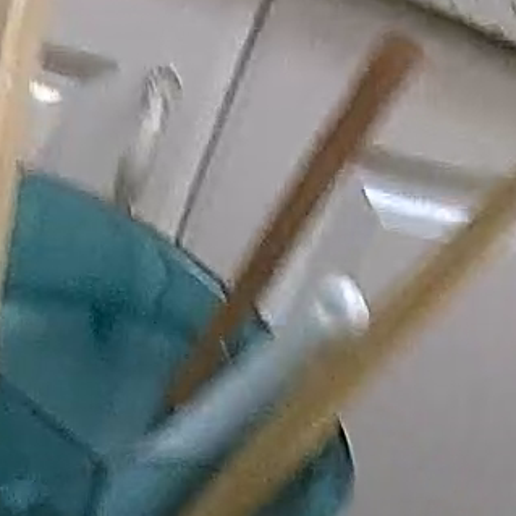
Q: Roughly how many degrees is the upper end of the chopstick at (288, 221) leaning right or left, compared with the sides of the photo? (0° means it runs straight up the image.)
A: right by 33 degrees
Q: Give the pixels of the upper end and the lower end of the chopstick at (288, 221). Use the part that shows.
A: (410, 37) and (171, 412)
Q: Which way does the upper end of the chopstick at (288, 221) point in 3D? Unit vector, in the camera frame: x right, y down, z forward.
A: [0.51, -0.86, -0.01]
